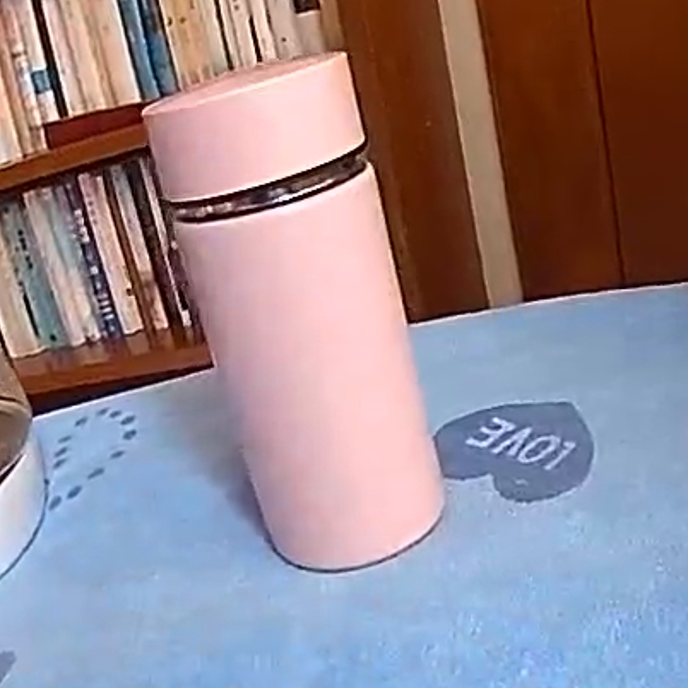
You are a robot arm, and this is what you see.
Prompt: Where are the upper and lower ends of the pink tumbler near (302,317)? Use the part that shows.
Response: (237,71) and (375,562)

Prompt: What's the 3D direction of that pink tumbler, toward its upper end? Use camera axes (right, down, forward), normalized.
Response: [-0.26, -0.91, -0.33]

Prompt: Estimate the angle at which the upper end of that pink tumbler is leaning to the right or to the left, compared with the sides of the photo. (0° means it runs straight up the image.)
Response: Left by 16 degrees.

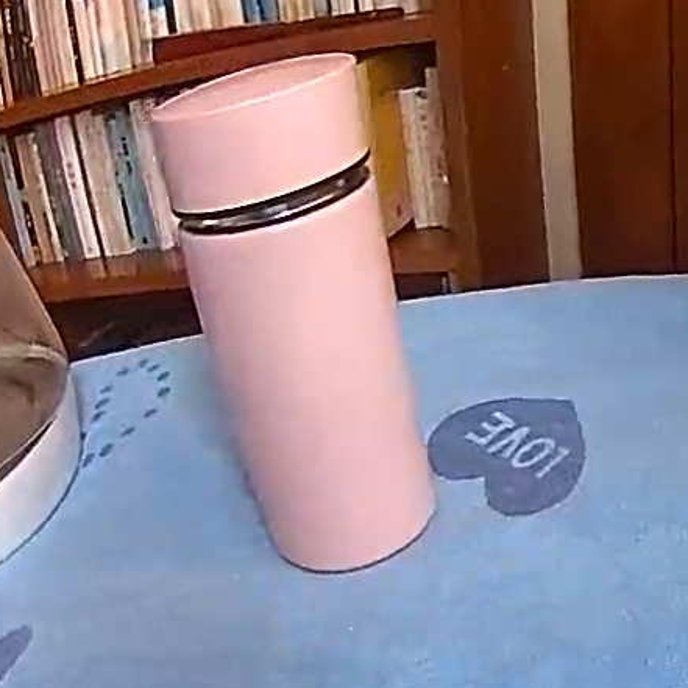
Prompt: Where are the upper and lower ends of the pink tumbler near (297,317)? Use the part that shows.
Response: (260,65) and (355,568)

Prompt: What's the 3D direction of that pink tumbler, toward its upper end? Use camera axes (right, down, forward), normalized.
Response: [-0.18, -0.89, -0.42]

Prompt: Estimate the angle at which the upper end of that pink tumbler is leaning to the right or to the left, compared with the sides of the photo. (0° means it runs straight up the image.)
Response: Left by 11 degrees.

